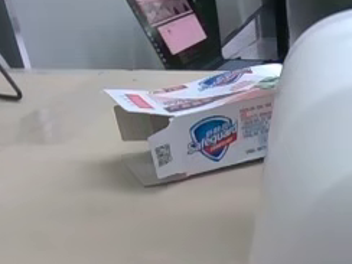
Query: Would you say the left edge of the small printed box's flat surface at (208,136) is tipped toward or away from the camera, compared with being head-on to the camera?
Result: toward
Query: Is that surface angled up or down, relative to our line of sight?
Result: down
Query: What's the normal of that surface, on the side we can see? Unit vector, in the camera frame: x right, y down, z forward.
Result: x=0.43, y=0.17, z=-0.88
